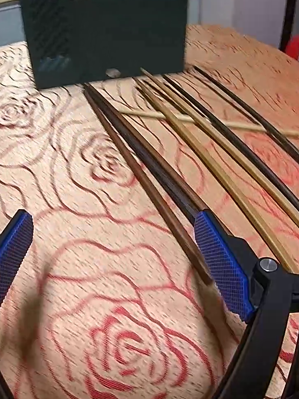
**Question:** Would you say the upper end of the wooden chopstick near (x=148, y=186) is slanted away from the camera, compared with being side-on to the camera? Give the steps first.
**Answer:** Ends: upper (x=82, y=90); lower (x=212, y=282)
Axis, lower to upper (right, down, forward): [-0.46, -0.71, 0.53]
Result: yep

